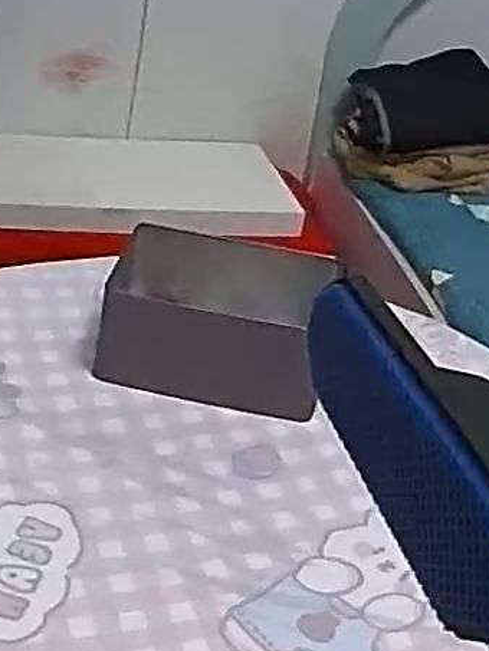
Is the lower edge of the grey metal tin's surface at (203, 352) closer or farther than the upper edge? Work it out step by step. Normal (right, down, forward): x=-0.11, y=0.53, z=-0.84
Result: farther
